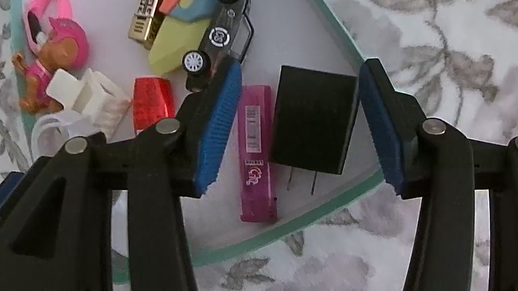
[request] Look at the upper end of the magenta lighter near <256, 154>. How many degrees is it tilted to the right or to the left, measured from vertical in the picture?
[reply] 1° left
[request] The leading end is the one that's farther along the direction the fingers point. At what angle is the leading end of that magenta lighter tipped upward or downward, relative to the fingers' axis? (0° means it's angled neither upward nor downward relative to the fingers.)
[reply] 49° up
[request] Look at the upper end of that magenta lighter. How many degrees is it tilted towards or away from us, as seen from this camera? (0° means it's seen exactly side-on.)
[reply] 5° towards
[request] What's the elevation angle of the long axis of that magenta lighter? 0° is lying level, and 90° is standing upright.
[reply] 1°
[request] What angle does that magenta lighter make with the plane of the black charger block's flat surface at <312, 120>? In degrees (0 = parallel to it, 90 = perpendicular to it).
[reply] 5°
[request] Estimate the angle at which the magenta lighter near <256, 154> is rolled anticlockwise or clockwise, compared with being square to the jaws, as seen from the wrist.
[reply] 3° anticlockwise
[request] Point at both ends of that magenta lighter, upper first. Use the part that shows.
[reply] <255, 85> and <258, 222>
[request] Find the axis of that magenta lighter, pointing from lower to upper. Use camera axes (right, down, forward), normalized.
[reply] (-0.01, -1.00, -0.06)
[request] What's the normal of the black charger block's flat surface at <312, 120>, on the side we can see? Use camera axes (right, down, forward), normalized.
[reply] (-0.27, 0.15, -0.95)
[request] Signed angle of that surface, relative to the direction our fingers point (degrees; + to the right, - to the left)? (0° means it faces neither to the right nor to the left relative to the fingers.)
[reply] -11
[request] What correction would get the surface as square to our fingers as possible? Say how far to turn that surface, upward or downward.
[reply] turn it 35° down
